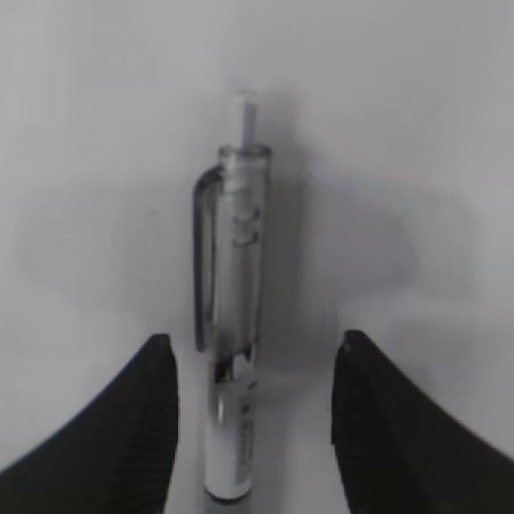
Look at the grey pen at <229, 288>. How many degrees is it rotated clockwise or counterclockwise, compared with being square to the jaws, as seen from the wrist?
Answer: clockwise by 3 degrees
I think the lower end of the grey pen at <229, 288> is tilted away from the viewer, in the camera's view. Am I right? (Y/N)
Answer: Y
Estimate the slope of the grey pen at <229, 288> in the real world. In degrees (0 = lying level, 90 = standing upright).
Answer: 2 degrees
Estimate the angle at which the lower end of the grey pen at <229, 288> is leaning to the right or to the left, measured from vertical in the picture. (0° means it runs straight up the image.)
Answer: to the left by 2 degrees
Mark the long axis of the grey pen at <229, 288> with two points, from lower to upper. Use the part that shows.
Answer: <221, 502> and <236, 91>
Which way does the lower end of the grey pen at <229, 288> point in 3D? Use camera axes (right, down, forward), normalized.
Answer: (-0.05, 0.92, 0.38)
